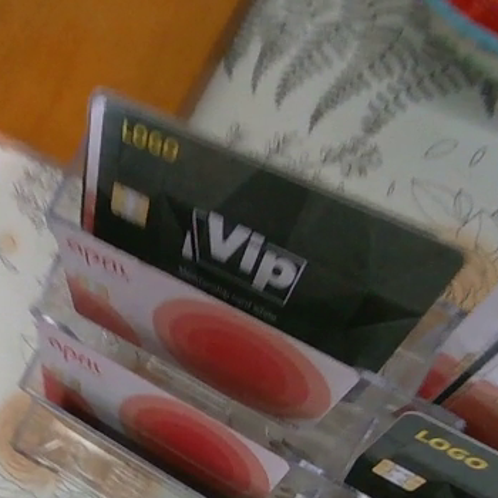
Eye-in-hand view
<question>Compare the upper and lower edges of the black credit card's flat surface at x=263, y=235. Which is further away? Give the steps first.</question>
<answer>Normal (right, down, forward): [-0.37, 0.53, -0.77]
Result: the lower edge</answer>
